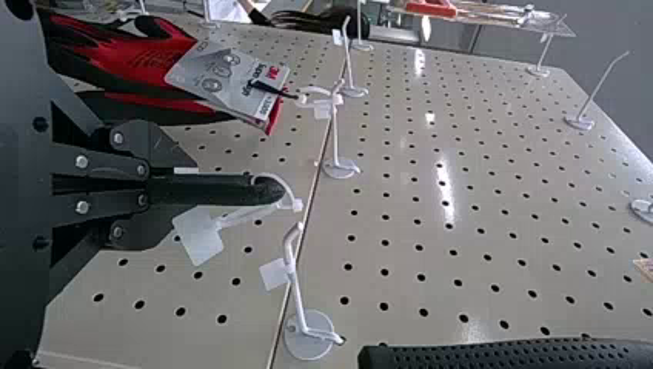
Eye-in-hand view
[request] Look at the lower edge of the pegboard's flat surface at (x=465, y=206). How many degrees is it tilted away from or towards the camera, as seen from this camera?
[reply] towards by 47 degrees
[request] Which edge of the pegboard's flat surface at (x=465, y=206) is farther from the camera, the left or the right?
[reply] right
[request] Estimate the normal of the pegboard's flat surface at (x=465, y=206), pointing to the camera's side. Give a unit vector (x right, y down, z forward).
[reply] (0.07, -0.73, -0.68)
